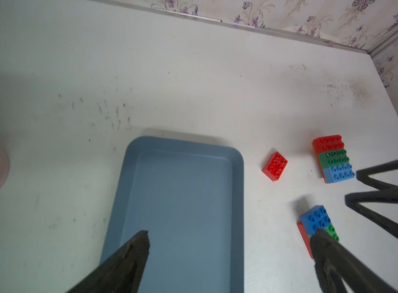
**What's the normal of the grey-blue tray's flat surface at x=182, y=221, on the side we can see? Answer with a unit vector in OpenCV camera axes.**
[0.12, -0.32, -0.94]

